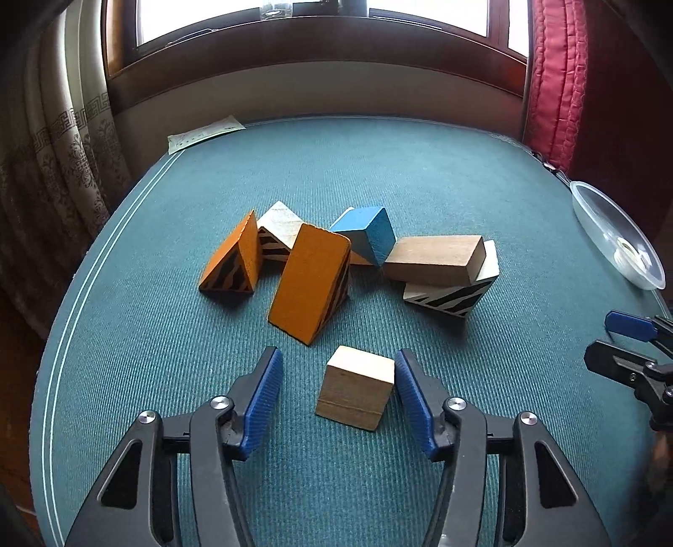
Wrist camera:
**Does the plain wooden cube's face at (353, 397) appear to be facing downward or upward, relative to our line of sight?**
downward

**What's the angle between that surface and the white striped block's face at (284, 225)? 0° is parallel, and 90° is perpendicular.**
72°

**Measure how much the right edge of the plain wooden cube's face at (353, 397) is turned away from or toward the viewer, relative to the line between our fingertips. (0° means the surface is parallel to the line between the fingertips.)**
16° toward the viewer

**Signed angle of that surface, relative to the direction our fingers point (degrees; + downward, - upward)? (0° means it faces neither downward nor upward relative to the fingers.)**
-1

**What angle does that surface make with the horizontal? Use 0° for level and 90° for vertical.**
55°

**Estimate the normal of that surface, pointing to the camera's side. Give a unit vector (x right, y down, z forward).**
[-0.27, 0.19, -0.94]

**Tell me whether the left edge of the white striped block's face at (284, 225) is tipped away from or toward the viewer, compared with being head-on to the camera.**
toward the viewer

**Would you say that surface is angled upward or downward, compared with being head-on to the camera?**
upward

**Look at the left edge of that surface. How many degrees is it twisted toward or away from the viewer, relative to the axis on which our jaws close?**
44° toward the viewer

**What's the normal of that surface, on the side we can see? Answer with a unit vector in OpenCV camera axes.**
[0.70, -0.37, -0.61]

